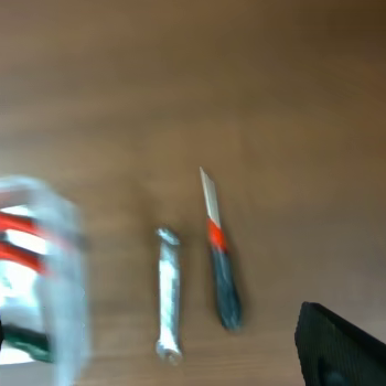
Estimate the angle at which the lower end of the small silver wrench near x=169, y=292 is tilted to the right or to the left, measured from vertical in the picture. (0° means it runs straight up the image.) 0 degrees
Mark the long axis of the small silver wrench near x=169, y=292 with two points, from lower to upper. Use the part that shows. x=169, y=363 and x=169, y=227
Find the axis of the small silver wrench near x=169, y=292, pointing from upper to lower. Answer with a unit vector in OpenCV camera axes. [0.01, 0.99, -0.13]
